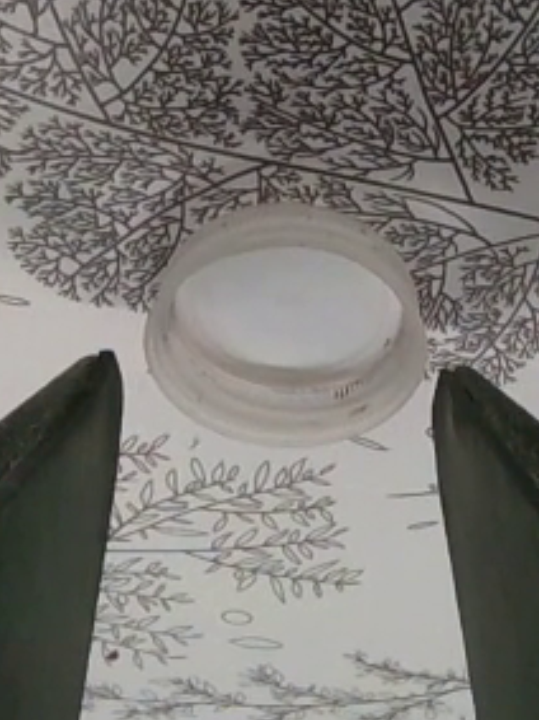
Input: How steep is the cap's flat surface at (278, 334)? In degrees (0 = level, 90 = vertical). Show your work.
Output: Normal (right, down, forward): (-0.05, 0.70, -0.71)
Up: (-0.06, 0.71, -0.70)
Result: 1°
